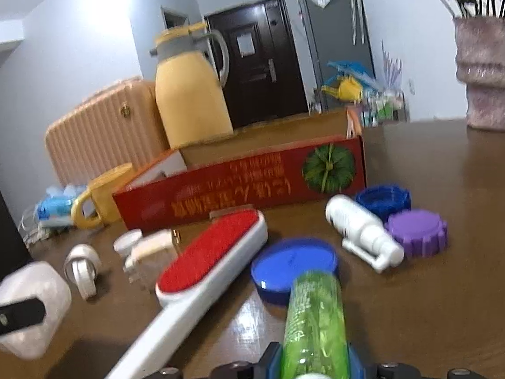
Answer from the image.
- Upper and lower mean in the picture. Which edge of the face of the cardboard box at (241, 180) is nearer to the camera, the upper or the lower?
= upper
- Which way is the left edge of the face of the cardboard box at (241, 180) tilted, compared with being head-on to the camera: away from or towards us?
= away
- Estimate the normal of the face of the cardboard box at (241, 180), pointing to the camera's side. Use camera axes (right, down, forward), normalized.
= x=-0.20, y=0.42, z=-0.89
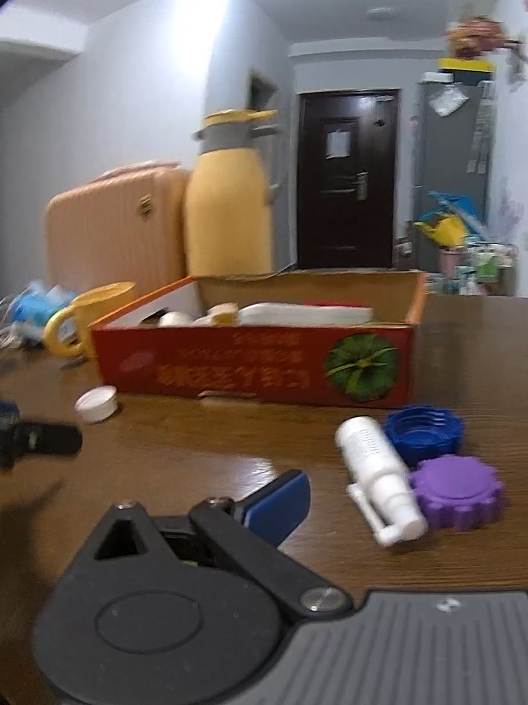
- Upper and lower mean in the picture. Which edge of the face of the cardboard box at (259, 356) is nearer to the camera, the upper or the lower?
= upper
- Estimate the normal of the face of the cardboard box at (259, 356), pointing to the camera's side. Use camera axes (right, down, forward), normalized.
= x=-0.36, y=0.41, z=-0.84
